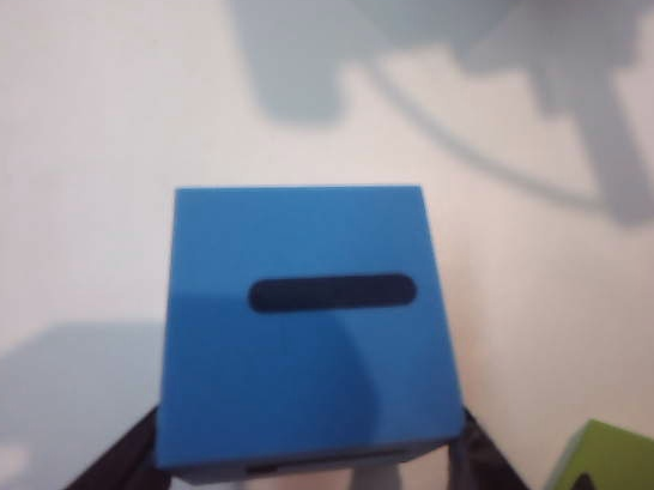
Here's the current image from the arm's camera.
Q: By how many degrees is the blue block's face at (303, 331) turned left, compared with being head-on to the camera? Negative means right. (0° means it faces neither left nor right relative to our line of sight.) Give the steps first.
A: Normal (right, down, forward): [0.07, -0.43, -0.90]
Result: -2
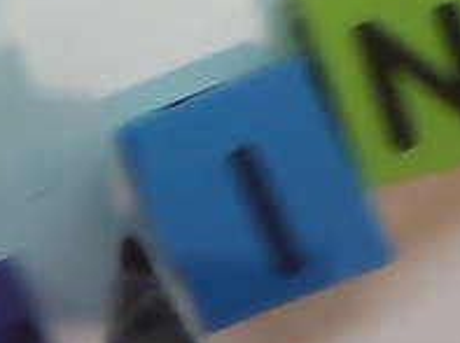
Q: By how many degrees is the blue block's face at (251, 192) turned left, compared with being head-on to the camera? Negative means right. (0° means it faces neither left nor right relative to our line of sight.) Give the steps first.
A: Normal (right, down, forward): [0.03, 0.15, -0.99]
Result: -3
